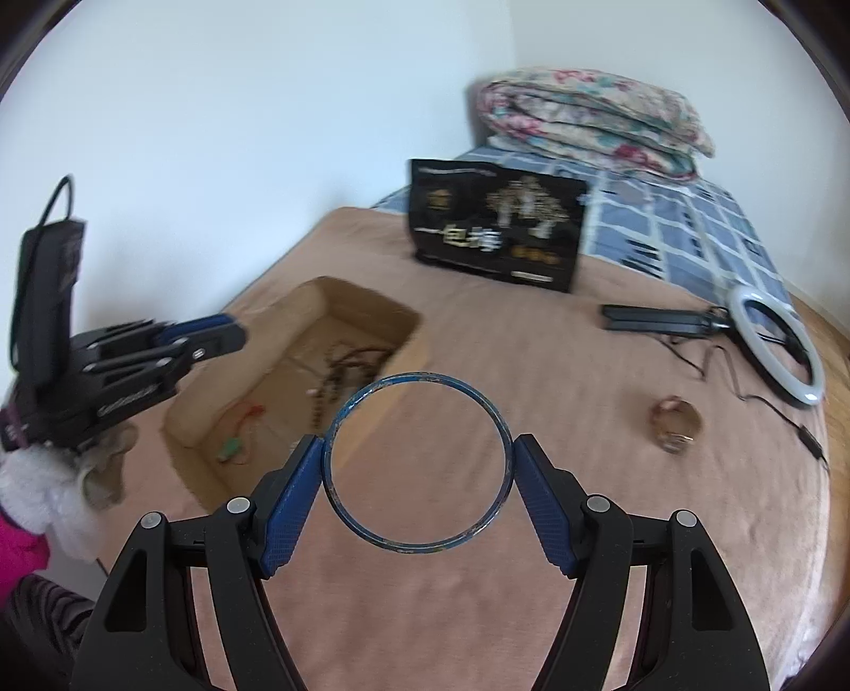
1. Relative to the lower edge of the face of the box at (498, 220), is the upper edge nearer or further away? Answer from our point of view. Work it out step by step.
Normal (right, down, forward): (-0.42, 0.51, -0.76)
Result: Nearer.
